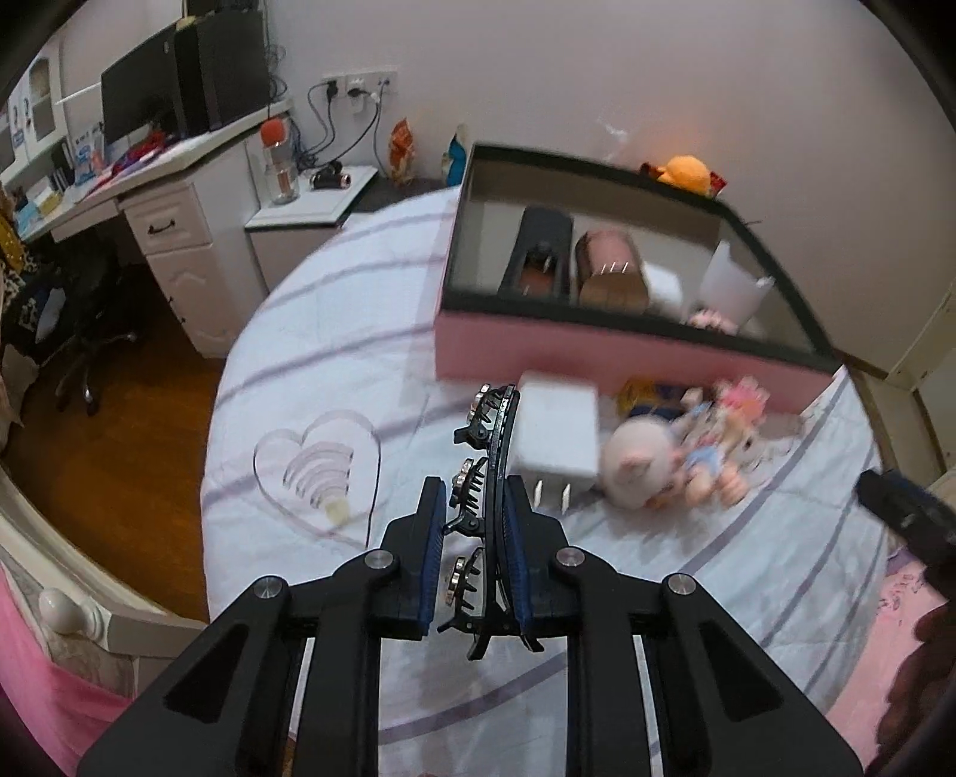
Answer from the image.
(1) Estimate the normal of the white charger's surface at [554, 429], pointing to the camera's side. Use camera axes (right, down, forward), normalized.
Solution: [0.05, -0.60, -0.80]
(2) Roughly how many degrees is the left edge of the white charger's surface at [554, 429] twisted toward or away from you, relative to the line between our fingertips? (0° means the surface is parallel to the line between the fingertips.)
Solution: Toward me by 1 degree
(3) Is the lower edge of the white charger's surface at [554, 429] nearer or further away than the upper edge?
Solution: Nearer
